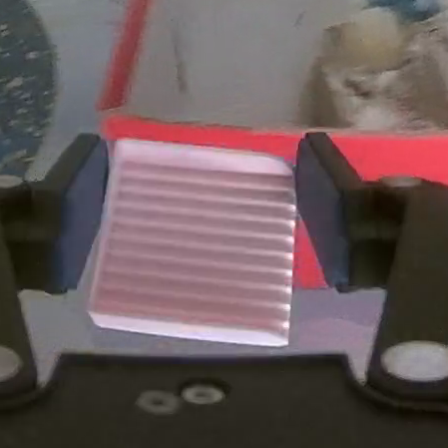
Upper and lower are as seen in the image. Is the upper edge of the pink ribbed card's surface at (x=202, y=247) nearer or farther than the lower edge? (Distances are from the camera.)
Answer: farther
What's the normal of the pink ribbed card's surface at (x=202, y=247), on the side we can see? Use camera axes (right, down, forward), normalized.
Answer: [0.01, -0.28, -0.96]
